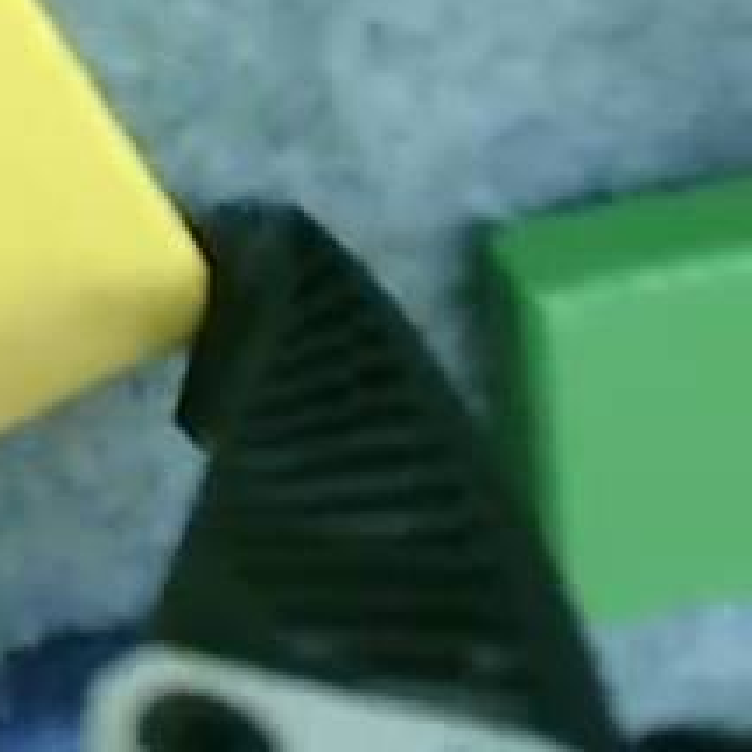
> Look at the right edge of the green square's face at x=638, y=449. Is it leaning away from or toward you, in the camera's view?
away from me
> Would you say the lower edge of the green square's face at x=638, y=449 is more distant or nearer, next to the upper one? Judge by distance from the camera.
more distant
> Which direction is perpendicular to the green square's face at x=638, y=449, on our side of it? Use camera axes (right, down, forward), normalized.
x=0.30, y=0.66, z=-0.68
